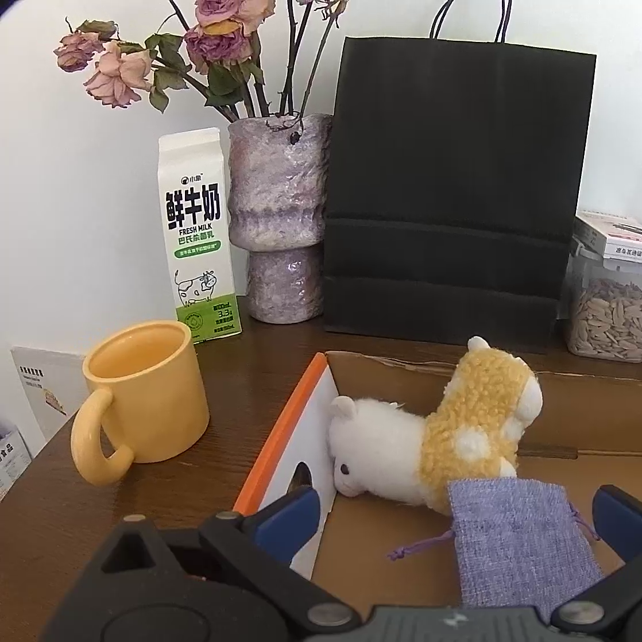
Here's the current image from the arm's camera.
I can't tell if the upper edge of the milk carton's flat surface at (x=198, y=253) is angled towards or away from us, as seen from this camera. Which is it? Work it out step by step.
Normal (right, down, forward): [0.31, 0.35, -0.88]
Result: Towards
